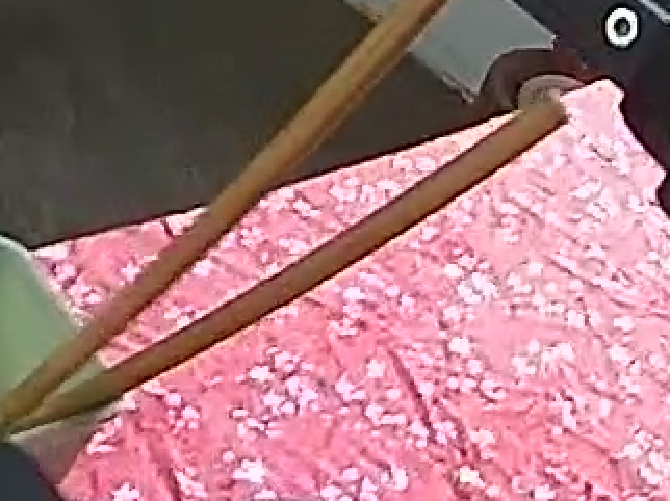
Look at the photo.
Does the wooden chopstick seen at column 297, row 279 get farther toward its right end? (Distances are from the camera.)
no

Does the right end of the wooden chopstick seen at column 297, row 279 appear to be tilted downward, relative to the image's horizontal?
no

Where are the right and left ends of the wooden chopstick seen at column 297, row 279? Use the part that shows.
column 561, row 103 and column 17, row 431

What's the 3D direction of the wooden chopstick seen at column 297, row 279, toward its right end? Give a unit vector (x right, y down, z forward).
x=0.80, y=-0.46, z=-0.39

